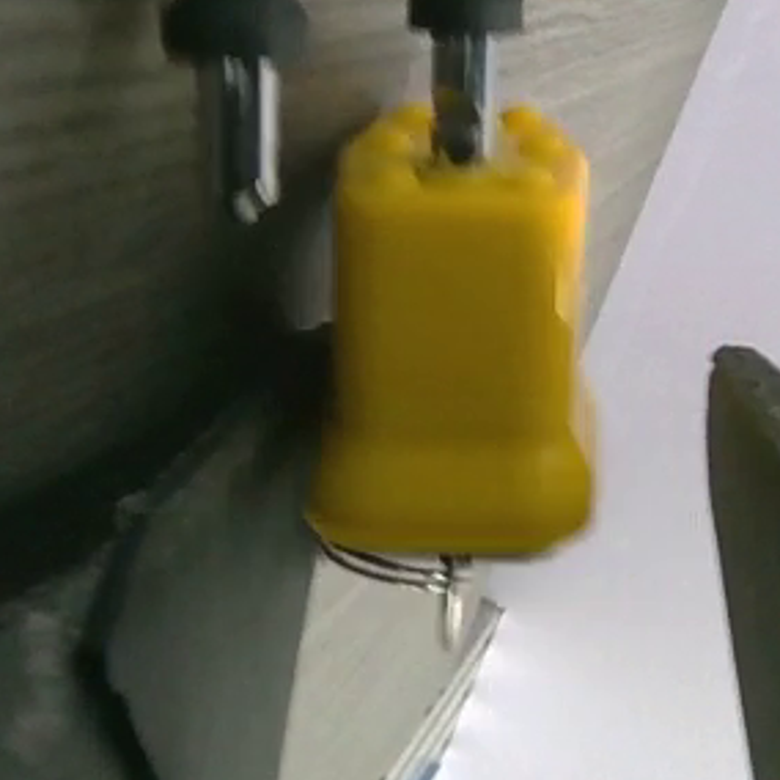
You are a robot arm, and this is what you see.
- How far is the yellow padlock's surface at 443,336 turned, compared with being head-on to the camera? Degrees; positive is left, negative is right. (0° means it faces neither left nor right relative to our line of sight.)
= 3
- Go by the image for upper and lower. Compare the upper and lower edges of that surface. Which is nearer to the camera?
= the upper edge
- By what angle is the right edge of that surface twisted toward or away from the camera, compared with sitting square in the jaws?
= 1° away from the camera
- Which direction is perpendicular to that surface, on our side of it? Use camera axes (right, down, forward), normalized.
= x=-0.09, y=0.29, z=-0.95
